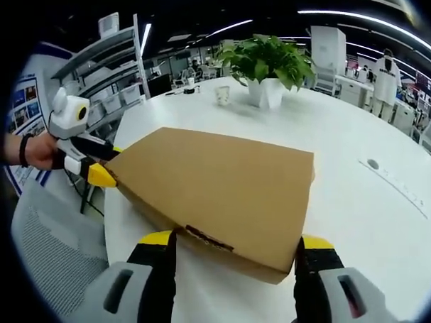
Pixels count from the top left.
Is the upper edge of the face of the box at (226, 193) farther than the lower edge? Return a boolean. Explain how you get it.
Normal (right, down, forward): [-0.17, -0.79, -0.59]
Result: True
